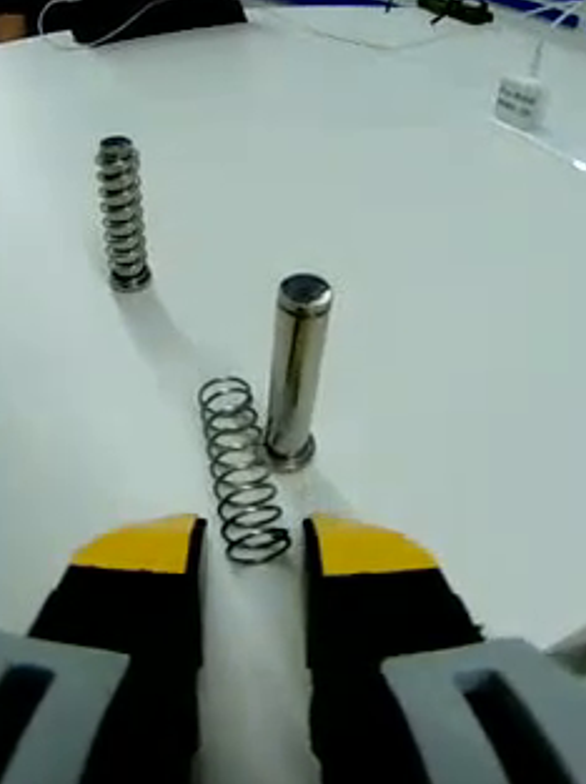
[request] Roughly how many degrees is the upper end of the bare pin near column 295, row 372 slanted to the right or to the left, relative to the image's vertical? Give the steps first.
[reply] Ends: upper column 305, row 273; lower column 283, row 470
Result: right by 7 degrees
